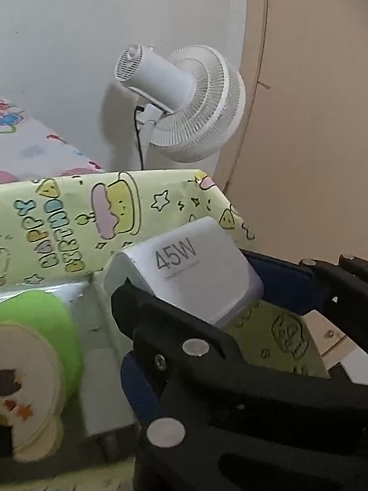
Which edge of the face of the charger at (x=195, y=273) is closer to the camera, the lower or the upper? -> lower
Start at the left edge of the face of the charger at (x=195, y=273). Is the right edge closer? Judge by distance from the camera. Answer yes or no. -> no
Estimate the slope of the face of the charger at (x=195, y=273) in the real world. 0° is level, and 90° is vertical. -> 11 degrees
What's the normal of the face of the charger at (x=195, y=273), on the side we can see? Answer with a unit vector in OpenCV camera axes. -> (0.47, -0.56, -0.68)
